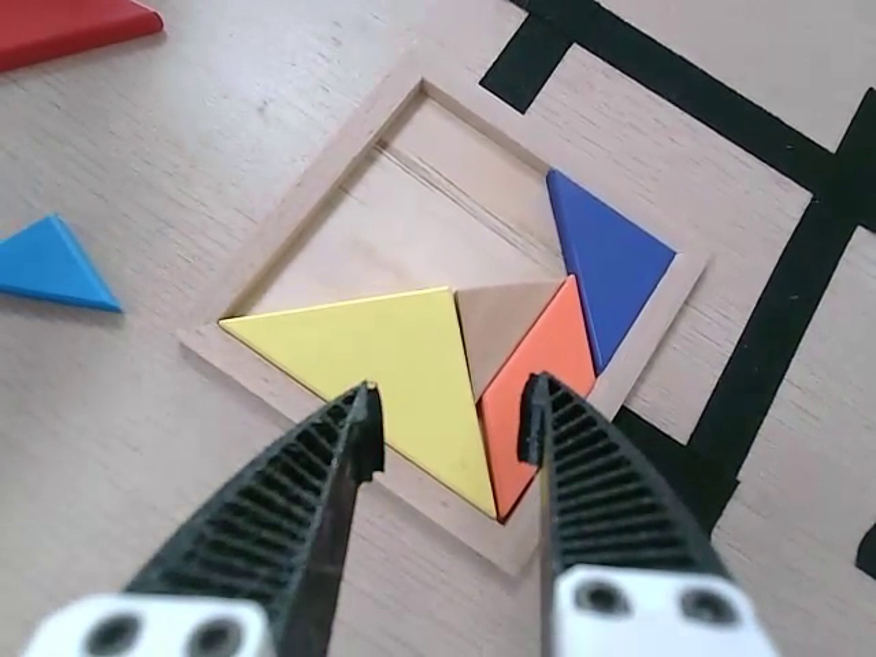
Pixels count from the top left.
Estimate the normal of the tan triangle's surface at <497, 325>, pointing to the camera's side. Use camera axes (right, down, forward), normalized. x=0.10, y=-0.17, z=-0.98
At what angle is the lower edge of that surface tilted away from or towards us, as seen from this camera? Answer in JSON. {"direction": "towards", "degrees": 11}
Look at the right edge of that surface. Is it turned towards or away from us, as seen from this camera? away
